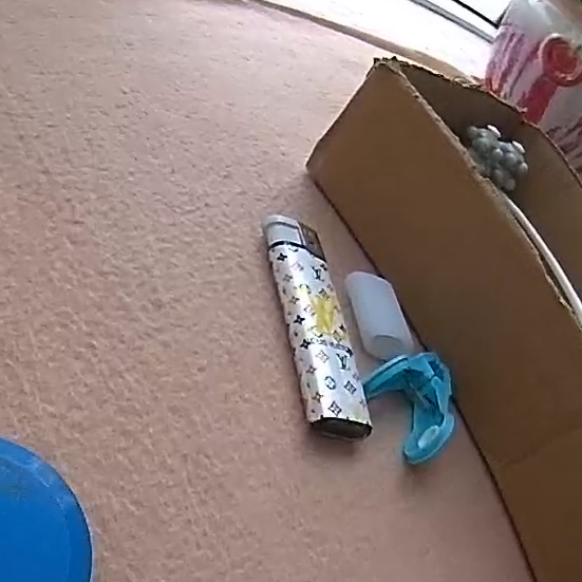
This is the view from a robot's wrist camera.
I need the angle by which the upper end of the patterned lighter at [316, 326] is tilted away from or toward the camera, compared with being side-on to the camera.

away by 34°

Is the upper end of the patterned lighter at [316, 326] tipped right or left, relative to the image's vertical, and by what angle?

left by 15°

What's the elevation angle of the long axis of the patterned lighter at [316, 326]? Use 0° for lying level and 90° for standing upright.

0°

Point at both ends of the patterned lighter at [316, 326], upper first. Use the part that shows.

[281, 213] and [345, 442]

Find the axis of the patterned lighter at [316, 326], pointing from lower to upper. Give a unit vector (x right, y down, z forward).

x=-0.21, y=-0.78, z=0.59

